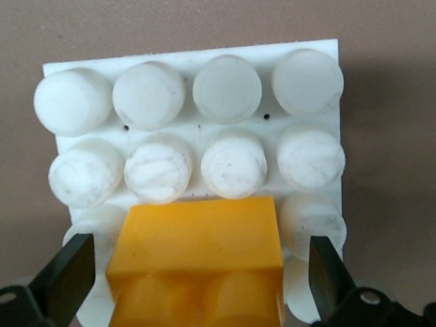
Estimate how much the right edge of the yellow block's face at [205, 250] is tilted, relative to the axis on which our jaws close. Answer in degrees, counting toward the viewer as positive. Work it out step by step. Normal (right, down, forward): [-0.06, -0.81, -0.59]
Line between the fingertips: [1.00, -0.02, -0.03]
Result: 2
